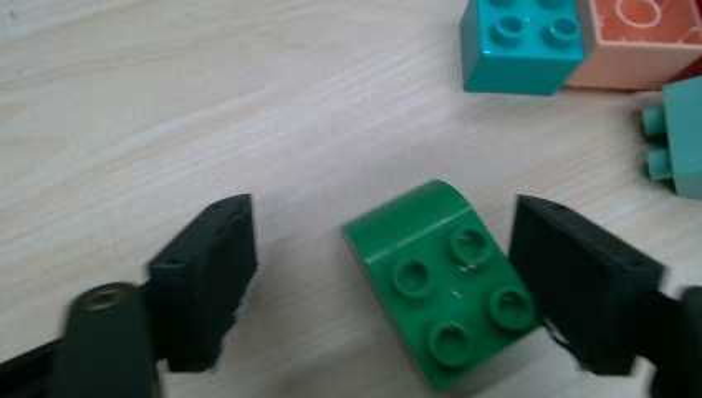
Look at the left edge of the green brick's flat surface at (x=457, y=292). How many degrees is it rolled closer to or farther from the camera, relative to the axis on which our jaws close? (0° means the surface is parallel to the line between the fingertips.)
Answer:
0°
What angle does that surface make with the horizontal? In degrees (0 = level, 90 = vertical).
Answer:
4°
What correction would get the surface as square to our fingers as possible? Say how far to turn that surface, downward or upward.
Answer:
turn it downward by 33°
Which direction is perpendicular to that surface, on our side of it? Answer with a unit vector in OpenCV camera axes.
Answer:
(0.00, -0.27, -0.96)
